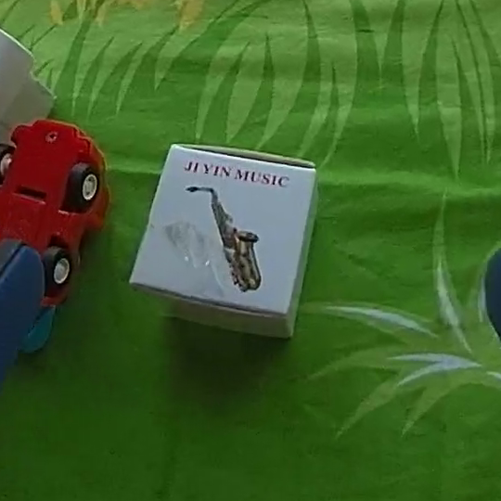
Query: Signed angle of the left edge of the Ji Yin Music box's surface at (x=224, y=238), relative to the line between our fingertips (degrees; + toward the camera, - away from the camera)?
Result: -3
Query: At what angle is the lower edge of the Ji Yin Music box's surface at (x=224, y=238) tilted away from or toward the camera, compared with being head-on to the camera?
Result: Toward the camera by 17°.
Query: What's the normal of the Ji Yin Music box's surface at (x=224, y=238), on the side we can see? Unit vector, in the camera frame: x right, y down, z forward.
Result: (-0.08, -0.26, -0.96)
